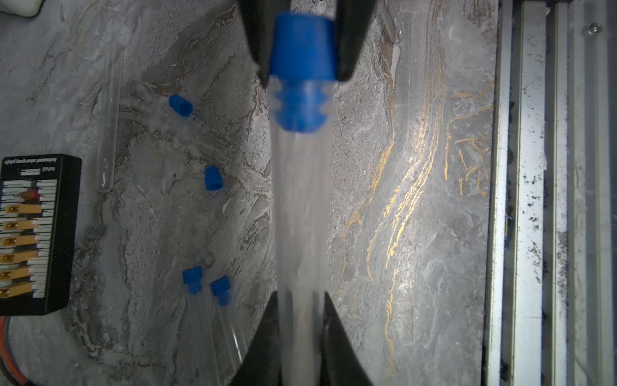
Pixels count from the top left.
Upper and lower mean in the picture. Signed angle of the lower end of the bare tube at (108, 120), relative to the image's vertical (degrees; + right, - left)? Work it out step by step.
Ends: lower (103, 192); upper (115, 42)
Result: -5

